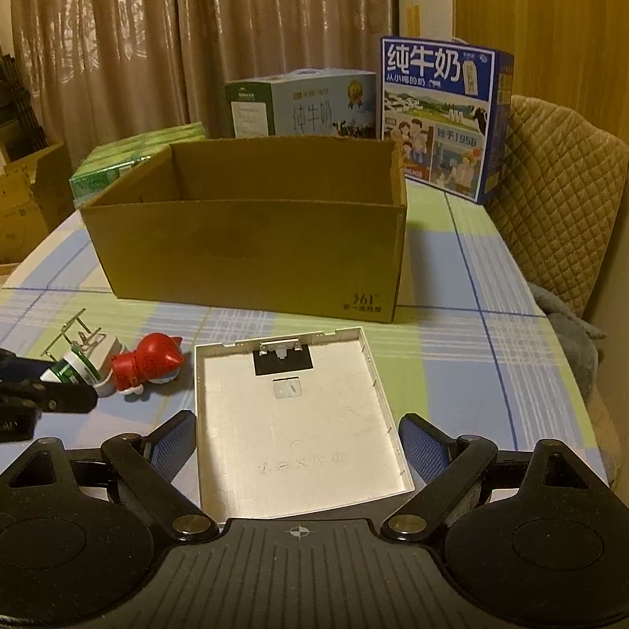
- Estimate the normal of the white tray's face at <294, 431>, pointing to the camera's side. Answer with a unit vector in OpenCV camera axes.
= x=0.06, y=-0.65, z=-0.76
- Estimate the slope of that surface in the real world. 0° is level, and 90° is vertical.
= 9°.
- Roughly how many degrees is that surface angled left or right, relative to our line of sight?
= 1° right.
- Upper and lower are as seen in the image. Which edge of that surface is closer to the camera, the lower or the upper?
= Lower.
